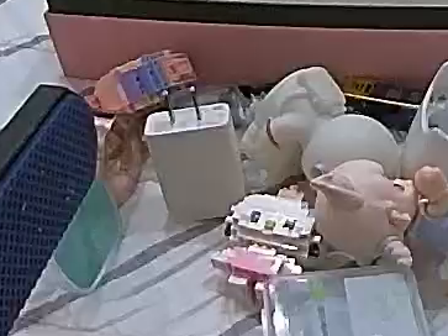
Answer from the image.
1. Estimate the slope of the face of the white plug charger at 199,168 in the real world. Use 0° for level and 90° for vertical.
71°.
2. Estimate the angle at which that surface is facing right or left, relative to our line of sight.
Left by 6°.
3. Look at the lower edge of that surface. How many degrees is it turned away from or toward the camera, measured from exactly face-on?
Away by 28°.
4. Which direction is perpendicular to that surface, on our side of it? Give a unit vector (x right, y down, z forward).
(-0.07, 0.47, -0.88)
